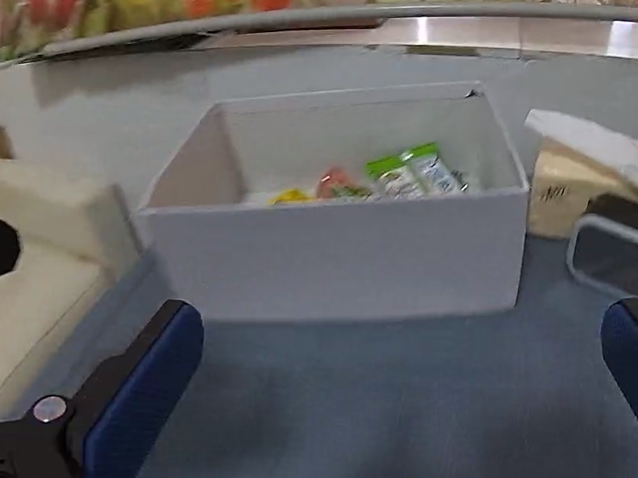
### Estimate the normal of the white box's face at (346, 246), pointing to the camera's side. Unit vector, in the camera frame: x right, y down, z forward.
(-0.10, 0.64, -0.76)

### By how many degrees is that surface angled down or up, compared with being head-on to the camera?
down by 41 degrees

